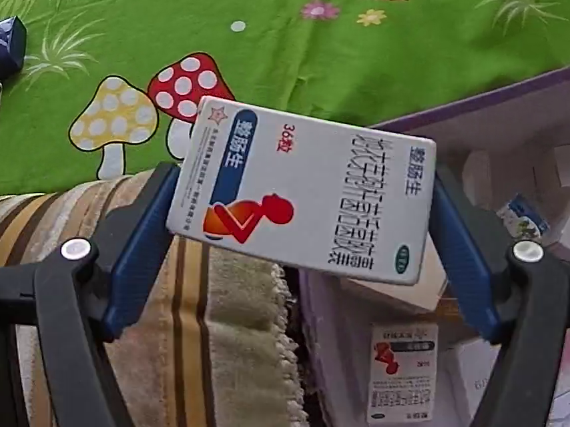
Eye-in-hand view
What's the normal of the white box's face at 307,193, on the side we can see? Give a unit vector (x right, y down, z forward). (-0.02, -0.15, -0.99)
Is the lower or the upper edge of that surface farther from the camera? upper
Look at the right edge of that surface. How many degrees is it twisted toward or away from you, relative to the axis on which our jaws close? away by 1 deg
